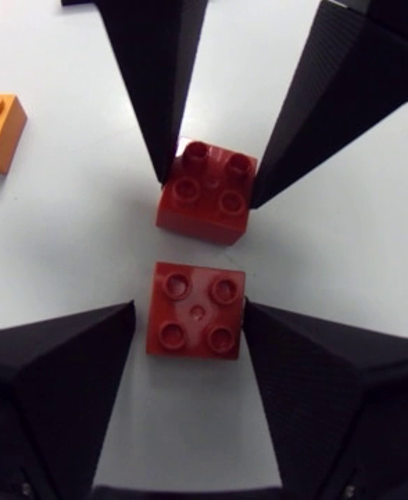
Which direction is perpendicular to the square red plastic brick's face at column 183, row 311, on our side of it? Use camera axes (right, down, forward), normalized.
x=0.17, y=-0.17, z=-0.97
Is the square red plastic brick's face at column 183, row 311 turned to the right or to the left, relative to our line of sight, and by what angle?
to the right by 6 deg
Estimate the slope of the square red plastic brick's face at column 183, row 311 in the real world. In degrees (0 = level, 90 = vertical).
2 deg
